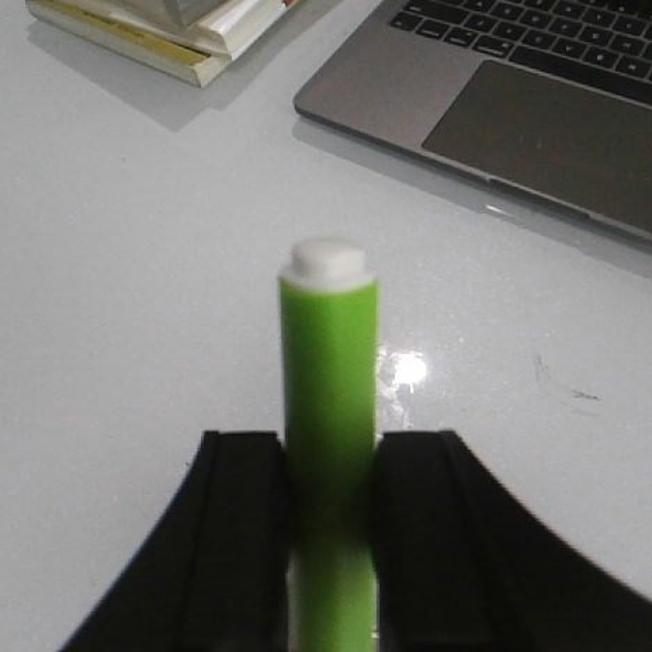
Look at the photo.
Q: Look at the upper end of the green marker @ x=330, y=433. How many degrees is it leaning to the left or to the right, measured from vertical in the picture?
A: 1 degree left
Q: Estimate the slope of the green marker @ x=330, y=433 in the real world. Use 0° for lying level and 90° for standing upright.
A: 55 degrees
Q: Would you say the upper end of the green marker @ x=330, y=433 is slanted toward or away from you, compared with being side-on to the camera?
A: toward
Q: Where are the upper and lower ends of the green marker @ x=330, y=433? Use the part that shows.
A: x=326, y=240 and x=333, y=651
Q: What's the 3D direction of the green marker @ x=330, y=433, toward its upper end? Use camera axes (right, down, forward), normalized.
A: x=-0.02, y=-0.92, z=-0.40
